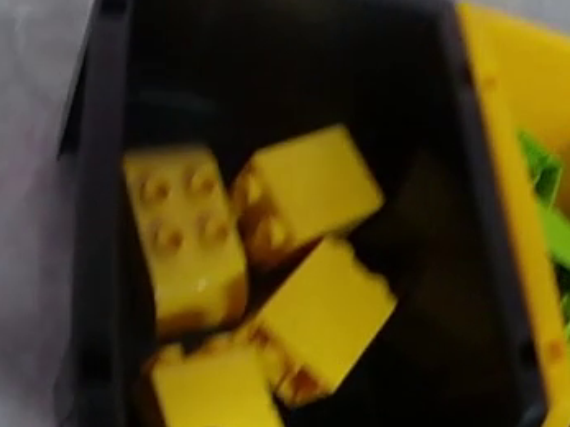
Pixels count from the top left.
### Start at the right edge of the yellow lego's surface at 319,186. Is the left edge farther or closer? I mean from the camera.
closer

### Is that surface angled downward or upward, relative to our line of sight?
up

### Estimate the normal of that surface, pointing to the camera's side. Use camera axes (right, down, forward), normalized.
[0.39, -0.37, -0.84]

